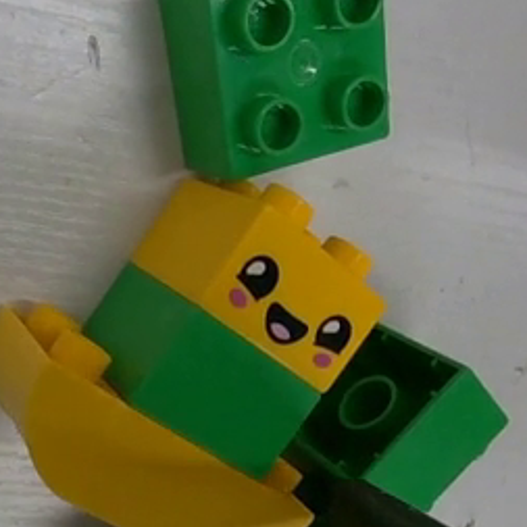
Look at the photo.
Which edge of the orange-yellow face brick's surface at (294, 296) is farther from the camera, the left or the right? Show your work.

Normal (right, down, forward): x=0.48, y=0.21, z=-0.85
Result: Right

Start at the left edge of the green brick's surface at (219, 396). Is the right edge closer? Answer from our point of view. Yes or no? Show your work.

Normal (right, down, forward): x=0.46, y=0.24, z=-0.85
Result: No

